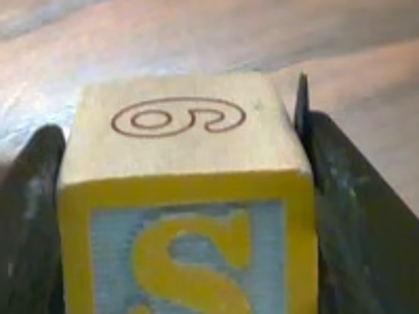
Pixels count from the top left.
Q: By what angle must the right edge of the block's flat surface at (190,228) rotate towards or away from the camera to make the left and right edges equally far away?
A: Turn it 5 degrees towards the camera.
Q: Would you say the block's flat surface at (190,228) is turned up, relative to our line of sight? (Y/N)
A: N
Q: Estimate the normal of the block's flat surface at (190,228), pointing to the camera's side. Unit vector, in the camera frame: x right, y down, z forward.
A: (0.10, 0.36, -0.93)
